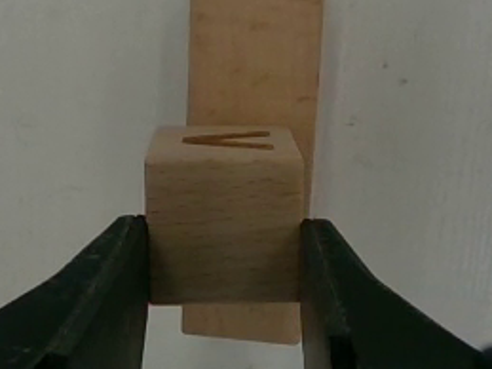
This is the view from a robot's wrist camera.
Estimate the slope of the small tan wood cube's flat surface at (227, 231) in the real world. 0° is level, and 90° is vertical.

7 degrees

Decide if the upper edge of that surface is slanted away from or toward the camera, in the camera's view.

Toward

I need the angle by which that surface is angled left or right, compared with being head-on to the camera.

2 degrees left

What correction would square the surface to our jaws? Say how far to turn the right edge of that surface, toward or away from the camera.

0 degrees

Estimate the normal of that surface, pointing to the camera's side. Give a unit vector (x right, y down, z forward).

x=-0.01, y=0.20, z=-0.98

